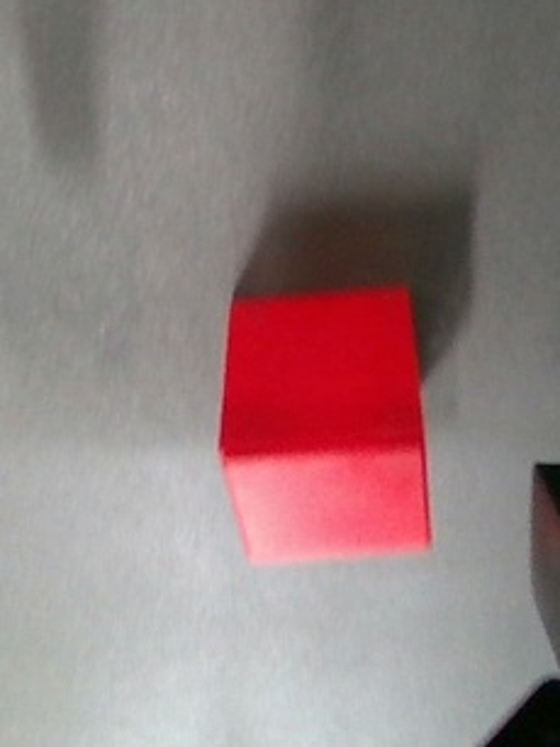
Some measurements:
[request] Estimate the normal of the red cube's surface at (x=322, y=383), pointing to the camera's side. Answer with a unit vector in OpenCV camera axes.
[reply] (-0.14, -0.58, -0.80)
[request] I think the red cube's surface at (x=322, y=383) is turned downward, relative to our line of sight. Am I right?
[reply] no
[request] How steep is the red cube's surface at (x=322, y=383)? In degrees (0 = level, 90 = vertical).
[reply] 85 degrees
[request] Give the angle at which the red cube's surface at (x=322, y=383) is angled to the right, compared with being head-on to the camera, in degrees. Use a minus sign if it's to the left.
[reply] -7
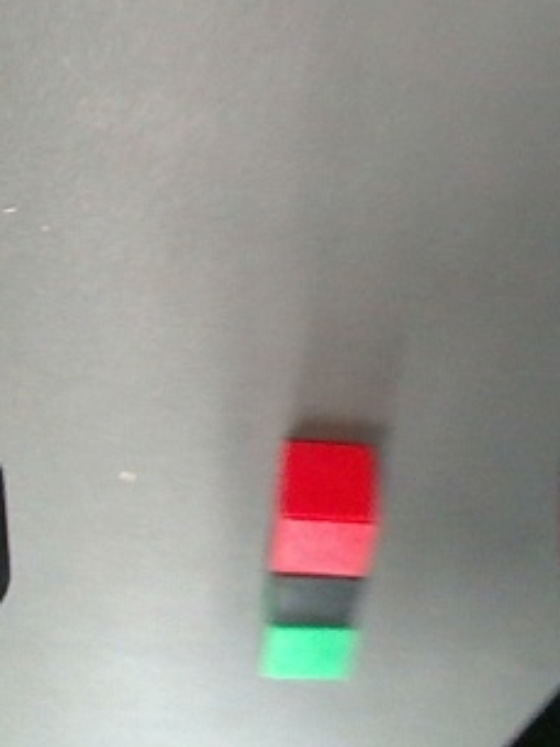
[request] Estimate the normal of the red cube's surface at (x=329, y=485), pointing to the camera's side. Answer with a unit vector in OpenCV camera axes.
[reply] (0.11, -0.59, -0.80)
